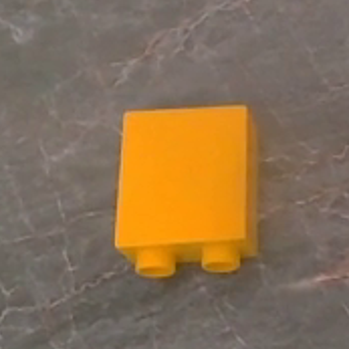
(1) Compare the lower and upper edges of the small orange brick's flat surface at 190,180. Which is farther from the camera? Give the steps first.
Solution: Normal (right, down, forward): (-0.29, -0.40, -0.87)
Result: upper
